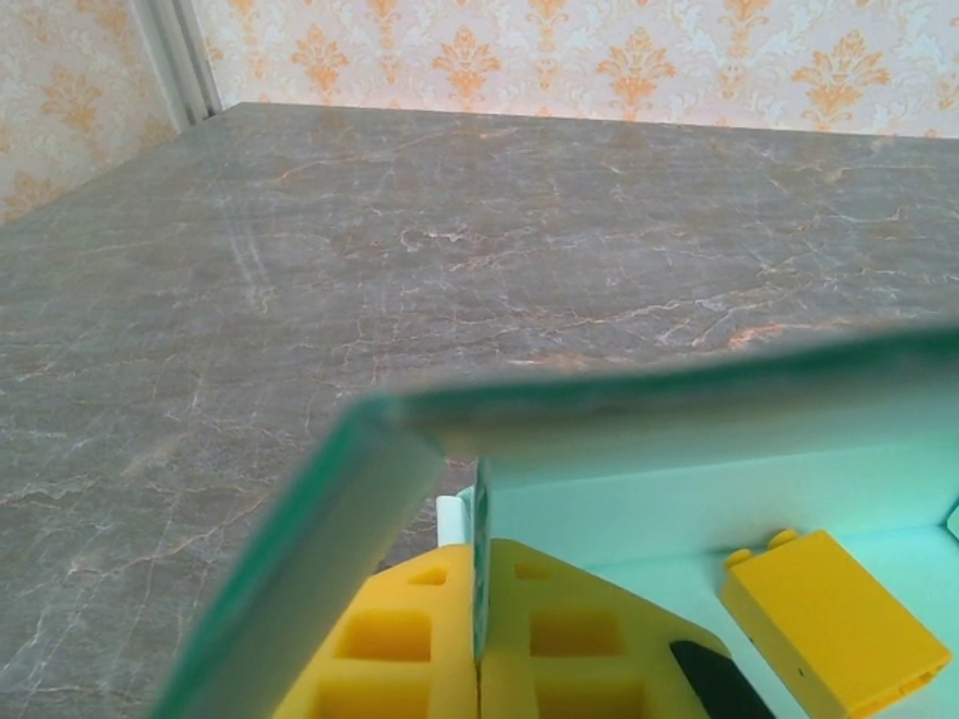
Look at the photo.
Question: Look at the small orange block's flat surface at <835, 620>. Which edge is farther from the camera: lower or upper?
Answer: upper

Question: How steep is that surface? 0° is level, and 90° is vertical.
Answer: 7°

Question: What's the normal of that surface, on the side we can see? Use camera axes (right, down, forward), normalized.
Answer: [-0.16, -0.78, -0.61]

